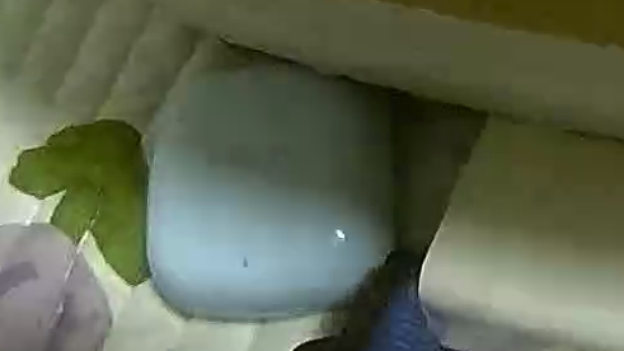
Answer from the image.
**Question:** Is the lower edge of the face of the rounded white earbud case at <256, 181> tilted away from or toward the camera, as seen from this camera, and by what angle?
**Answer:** Toward by 27 degrees

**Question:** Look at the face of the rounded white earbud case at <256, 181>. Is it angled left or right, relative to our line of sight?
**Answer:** Left

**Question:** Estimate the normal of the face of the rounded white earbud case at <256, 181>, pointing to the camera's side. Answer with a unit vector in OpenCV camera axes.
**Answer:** (-0.44, -0.39, -0.81)

